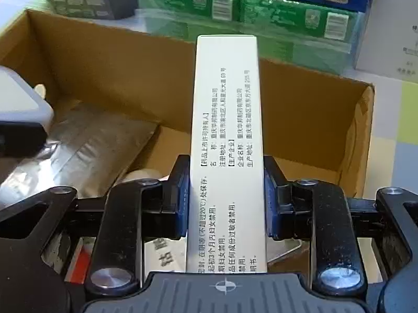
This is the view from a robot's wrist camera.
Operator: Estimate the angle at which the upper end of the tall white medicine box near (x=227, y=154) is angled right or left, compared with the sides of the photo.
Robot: 2 degrees left
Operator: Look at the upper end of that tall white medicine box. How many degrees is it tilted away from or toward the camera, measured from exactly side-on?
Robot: 27 degrees away from the camera
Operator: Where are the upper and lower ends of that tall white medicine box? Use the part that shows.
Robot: (x=223, y=34) and (x=231, y=273)
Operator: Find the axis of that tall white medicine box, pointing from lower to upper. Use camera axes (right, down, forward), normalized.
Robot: (0.00, -0.91, 0.42)
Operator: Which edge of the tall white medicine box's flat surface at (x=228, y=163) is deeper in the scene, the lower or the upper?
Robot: the upper edge
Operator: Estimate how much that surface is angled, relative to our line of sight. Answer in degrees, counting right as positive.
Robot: -2
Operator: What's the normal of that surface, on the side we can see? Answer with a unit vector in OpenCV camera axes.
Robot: (-0.07, -0.41, -0.91)
